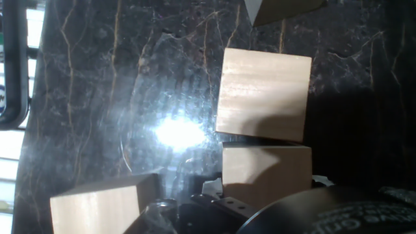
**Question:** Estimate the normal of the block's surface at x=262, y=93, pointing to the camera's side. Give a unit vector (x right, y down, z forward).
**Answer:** (-0.03, -0.04, -1.00)

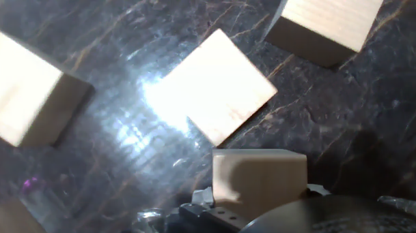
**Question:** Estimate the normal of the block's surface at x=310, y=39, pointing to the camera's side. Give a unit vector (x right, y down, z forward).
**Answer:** (-0.41, 0.91, -0.06)

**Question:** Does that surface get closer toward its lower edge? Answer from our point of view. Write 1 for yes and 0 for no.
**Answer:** 0

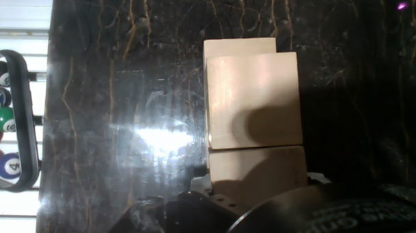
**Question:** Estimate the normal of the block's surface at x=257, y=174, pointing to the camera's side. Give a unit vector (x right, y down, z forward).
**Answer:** (-0.01, -0.12, -0.99)

